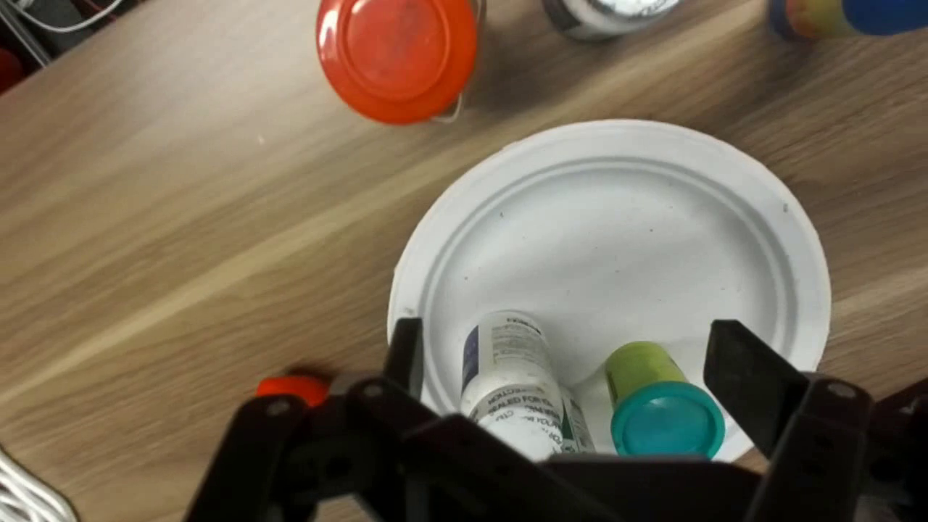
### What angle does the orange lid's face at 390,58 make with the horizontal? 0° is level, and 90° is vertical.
1 degree

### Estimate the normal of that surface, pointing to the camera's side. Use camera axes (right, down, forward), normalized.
(-0.05, 0.35, -0.94)

